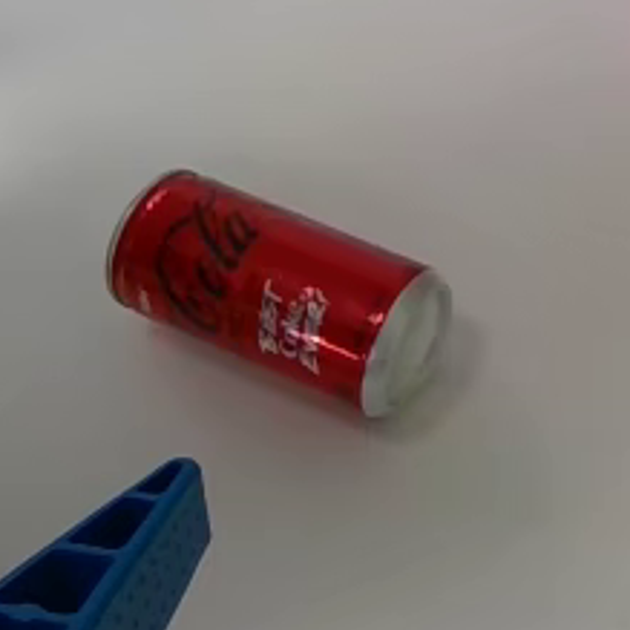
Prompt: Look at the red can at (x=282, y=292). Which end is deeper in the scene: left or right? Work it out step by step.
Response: Ends: right (x=434, y=361); left (x=122, y=220)
Axis, left to right (right, down, forward): x=0.83, y=0.39, z=-0.39
Result: The left end

